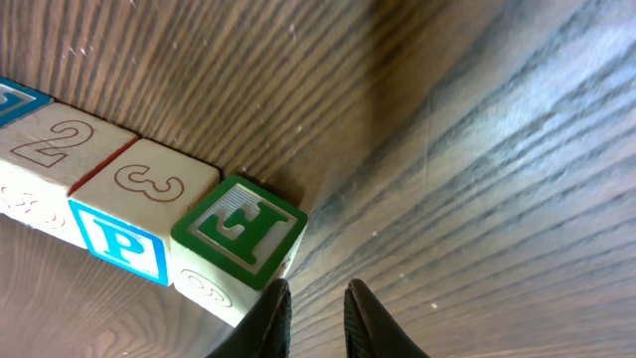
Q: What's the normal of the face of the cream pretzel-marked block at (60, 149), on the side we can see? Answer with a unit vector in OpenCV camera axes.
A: [0.25, -0.62, -0.74]
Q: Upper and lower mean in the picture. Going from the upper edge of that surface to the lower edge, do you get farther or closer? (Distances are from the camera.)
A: Closer
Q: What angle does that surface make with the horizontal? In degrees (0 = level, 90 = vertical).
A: 85°
